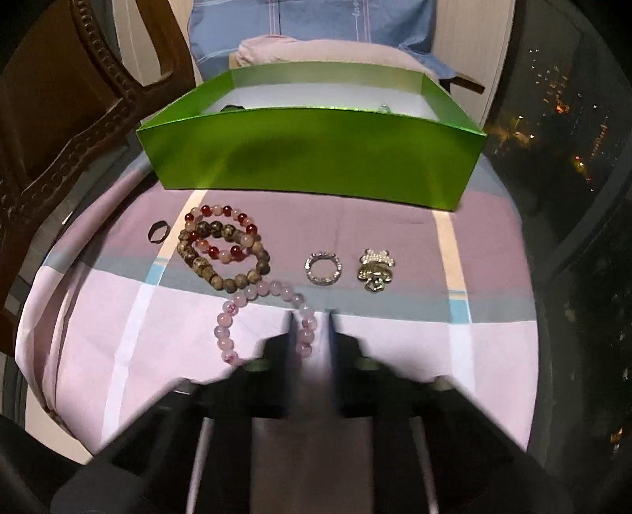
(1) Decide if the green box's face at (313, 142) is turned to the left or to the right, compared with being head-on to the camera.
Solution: To the left.
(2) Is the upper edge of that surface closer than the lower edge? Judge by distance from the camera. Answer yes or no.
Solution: Yes.
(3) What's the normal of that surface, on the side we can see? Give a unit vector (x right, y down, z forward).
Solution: [-0.16, 0.82, -0.55]
